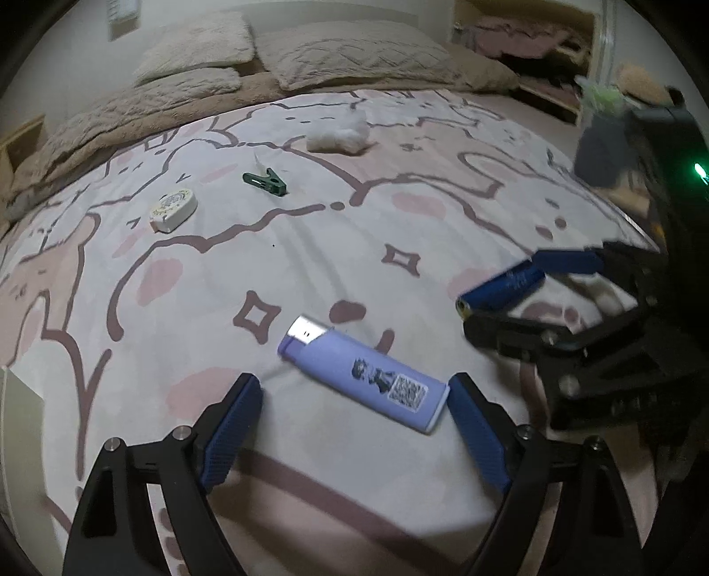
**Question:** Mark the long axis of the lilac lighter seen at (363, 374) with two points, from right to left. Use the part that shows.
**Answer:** (440, 413) and (286, 332)

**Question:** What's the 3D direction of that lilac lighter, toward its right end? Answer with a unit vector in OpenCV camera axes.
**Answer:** [0.87, 0.39, -0.31]

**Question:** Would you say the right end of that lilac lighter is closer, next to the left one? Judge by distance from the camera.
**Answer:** Yes

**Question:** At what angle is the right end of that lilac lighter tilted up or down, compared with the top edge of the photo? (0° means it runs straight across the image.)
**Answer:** Down by 28°

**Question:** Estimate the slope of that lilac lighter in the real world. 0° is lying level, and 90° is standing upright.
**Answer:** 1°

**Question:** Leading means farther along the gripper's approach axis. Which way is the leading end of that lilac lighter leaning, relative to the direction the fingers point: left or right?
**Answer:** Left

